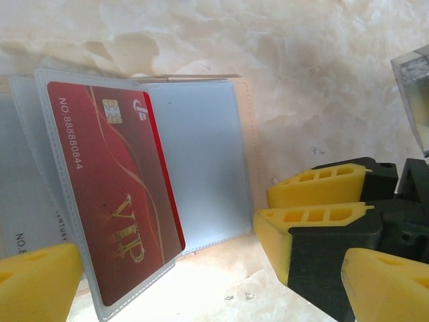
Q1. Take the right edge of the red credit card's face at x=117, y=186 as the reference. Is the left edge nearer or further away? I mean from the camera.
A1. nearer

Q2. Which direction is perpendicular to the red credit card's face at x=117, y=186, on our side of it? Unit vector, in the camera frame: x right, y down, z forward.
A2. [0.87, -0.18, -0.47]

